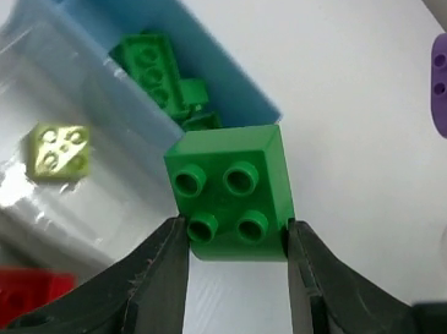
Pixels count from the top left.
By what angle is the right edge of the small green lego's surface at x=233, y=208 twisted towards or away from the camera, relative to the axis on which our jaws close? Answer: 11° towards the camera
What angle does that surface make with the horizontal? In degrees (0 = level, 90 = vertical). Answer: 62°
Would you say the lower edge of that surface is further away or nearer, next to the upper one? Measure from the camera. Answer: further away
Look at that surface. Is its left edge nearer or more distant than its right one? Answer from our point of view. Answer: more distant
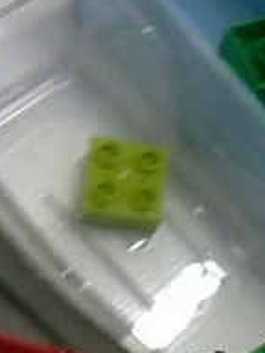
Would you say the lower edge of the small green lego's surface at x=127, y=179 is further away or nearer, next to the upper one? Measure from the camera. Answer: nearer
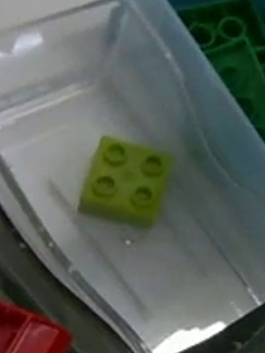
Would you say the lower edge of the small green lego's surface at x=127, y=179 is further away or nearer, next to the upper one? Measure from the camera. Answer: nearer
